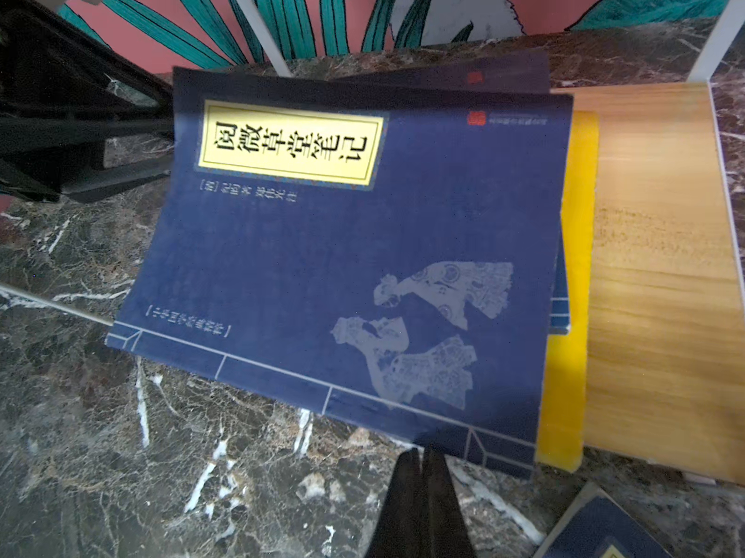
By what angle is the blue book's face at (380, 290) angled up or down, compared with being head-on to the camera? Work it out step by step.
Normal (right, down, forward): (-0.36, -0.36, -0.86)
Result: 21 degrees up.
